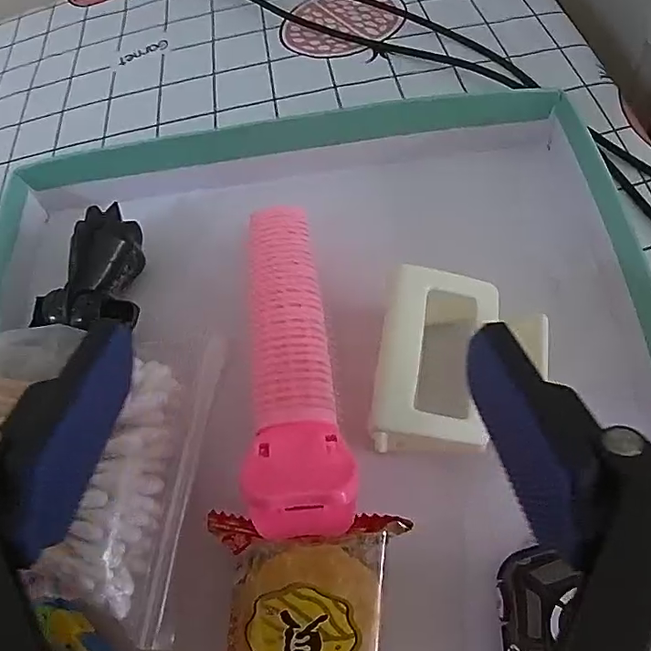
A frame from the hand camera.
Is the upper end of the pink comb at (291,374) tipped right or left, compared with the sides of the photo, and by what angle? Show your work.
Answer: Ends: upper (279,207); lower (305,538)
Result: 5° left
